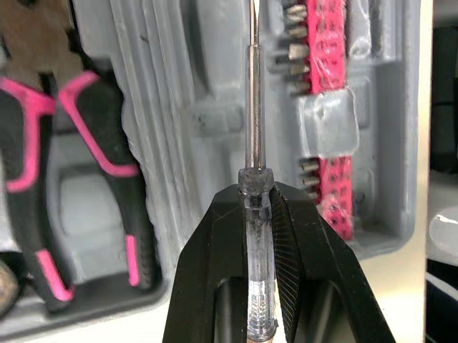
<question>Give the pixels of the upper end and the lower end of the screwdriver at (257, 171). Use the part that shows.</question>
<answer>(251, 0) and (262, 342)</answer>
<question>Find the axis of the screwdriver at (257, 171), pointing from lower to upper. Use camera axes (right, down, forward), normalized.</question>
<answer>x=-0.04, y=-1.00, z=-0.09</answer>
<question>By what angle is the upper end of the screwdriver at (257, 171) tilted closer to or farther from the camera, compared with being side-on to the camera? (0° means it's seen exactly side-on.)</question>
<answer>Closer to the camera by 7°</answer>
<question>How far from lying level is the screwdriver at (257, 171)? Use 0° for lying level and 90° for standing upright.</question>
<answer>7°</answer>
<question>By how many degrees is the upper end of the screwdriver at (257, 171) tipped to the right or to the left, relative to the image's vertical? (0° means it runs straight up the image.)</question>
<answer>To the left by 2°</answer>
